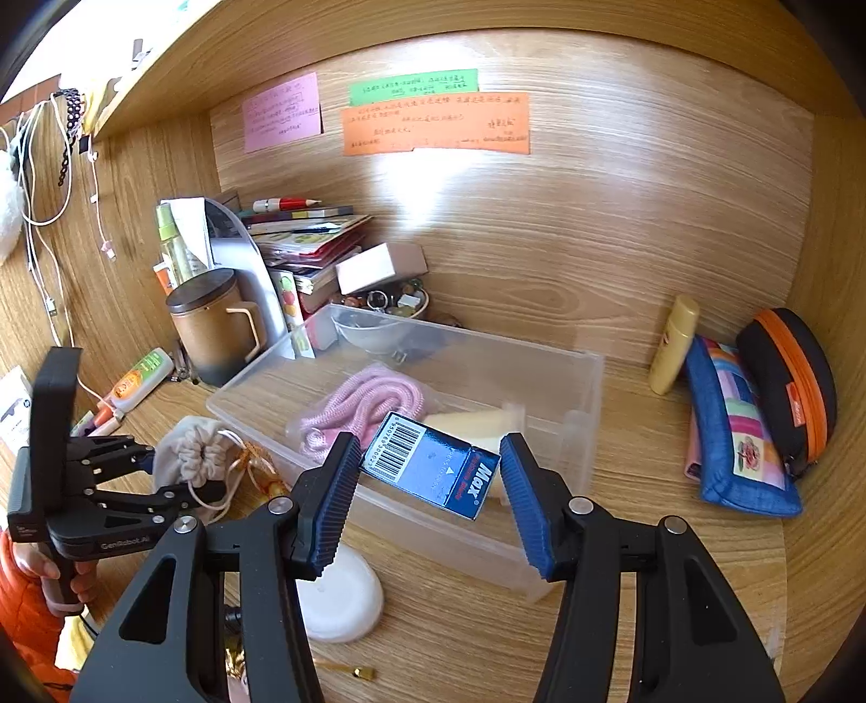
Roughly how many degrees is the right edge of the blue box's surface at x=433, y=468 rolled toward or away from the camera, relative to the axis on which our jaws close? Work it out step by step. Normal (right, down, forward): x=0.03, y=-0.61, z=-0.79
Line between the fingertips: x=1.00, y=0.00, z=0.02
Result: Away from the camera by 1 deg
